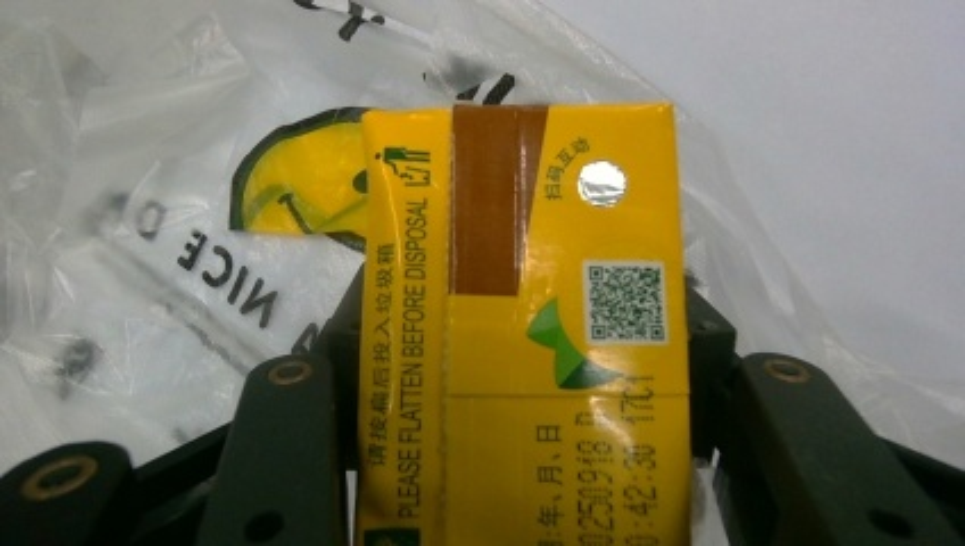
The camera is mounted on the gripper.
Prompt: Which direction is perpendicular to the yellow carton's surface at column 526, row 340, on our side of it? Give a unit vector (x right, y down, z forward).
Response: (-0.04, -0.12, -0.99)

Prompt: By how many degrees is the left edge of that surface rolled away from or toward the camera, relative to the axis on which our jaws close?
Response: away by 3°

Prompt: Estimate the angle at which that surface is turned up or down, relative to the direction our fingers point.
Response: up by 25°

